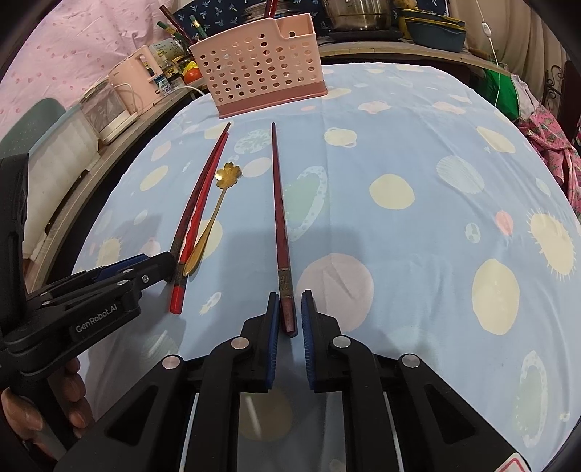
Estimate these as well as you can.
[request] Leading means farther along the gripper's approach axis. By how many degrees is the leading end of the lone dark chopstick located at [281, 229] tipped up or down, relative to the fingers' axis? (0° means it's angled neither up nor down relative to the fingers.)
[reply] up by 40 deg
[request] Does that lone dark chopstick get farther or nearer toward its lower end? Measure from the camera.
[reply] nearer
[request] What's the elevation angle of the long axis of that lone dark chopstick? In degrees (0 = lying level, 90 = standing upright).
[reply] 0 deg
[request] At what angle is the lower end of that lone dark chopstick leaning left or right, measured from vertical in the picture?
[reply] right by 5 deg
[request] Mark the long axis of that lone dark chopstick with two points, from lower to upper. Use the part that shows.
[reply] [290, 337] and [272, 122]
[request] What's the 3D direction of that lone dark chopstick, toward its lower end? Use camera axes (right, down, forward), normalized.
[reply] (0.09, 0.80, -0.60)
